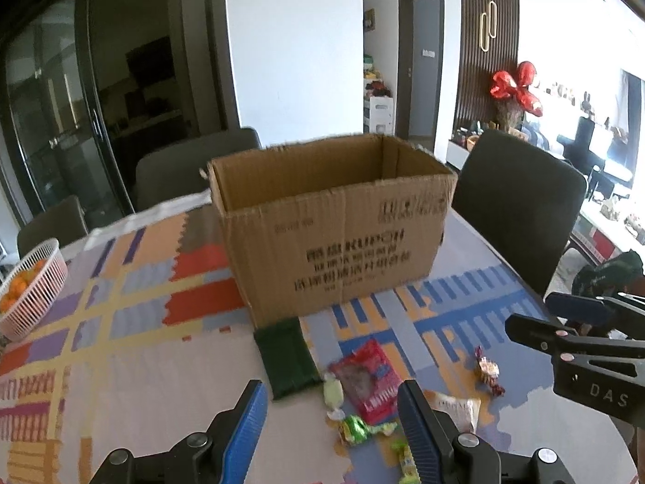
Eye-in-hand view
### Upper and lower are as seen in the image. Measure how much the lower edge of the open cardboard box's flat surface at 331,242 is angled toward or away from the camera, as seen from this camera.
away by 39 degrees

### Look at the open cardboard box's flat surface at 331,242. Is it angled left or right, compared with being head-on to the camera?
right

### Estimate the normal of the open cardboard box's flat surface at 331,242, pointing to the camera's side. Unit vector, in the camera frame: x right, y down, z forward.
[0.34, 0.58, -0.74]

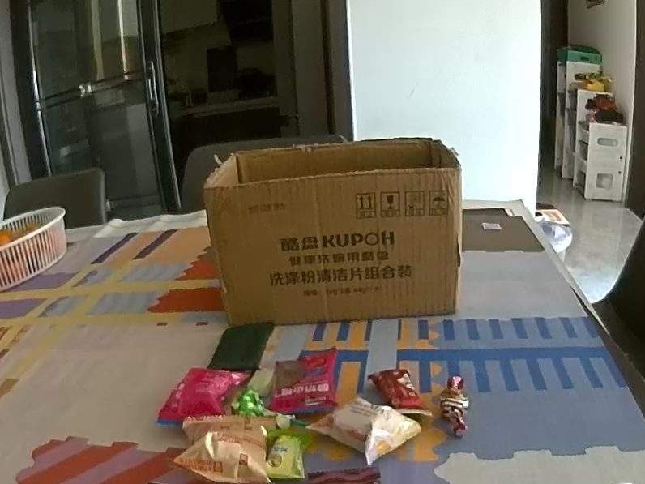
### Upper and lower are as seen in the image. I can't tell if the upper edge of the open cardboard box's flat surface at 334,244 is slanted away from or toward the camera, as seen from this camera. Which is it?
toward

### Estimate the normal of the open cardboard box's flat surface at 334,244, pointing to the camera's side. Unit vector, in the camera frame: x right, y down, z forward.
[-0.06, 0.40, -0.91]

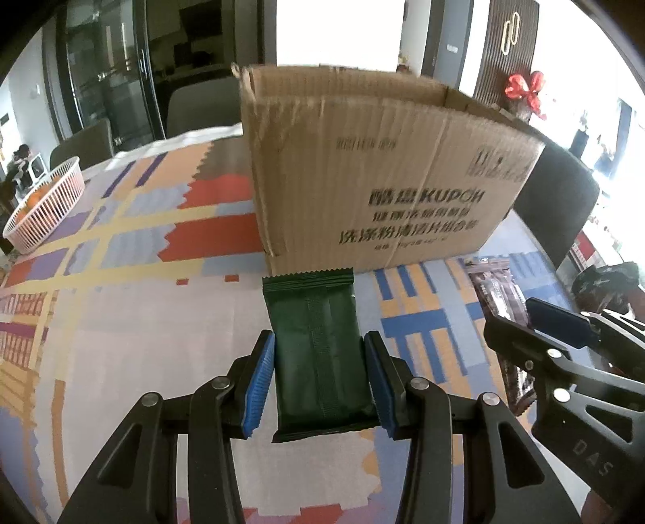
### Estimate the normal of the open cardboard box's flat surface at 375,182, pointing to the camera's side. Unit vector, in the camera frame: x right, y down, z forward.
[0.23, 0.79, -0.57]

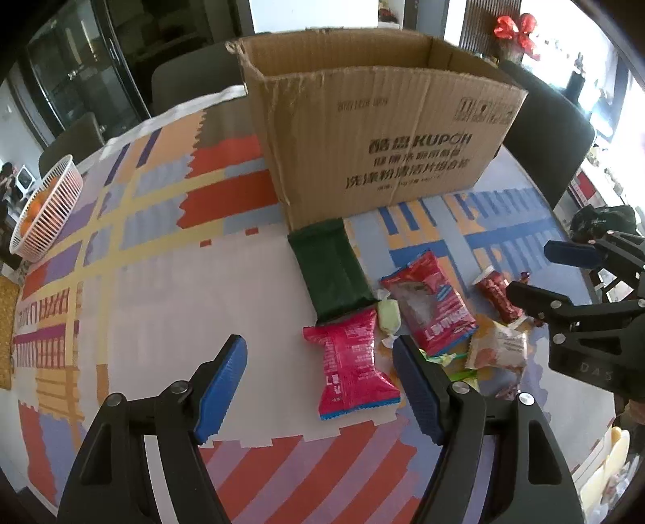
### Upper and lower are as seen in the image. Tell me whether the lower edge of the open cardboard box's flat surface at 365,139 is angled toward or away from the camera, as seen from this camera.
away

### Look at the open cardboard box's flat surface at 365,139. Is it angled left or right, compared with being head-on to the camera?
right

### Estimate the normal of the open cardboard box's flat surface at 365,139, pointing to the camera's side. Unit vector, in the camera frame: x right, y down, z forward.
[0.32, 0.86, -0.40]

